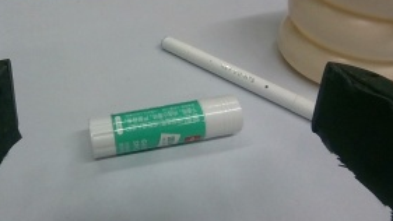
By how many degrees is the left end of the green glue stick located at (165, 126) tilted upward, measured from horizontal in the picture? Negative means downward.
-11
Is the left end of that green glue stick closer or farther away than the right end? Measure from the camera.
Closer.
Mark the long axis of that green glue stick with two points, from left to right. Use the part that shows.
(90, 140) and (241, 112)
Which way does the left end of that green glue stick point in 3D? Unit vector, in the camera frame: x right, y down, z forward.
[-0.94, 0.19, -0.28]
